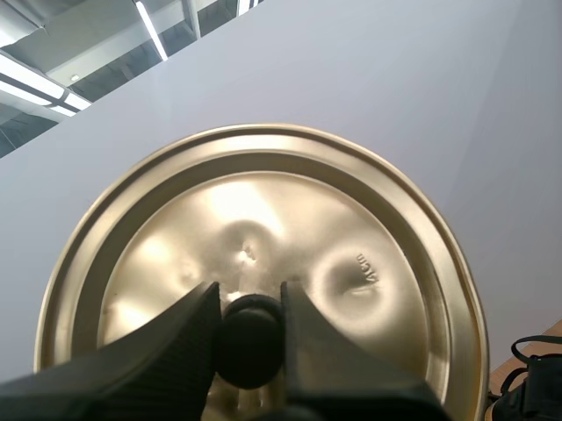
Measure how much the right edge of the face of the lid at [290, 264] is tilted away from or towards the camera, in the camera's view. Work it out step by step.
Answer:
Normal (right, down, forward): (-0.09, -0.15, -0.99)
Result: towards the camera by 3 degrees
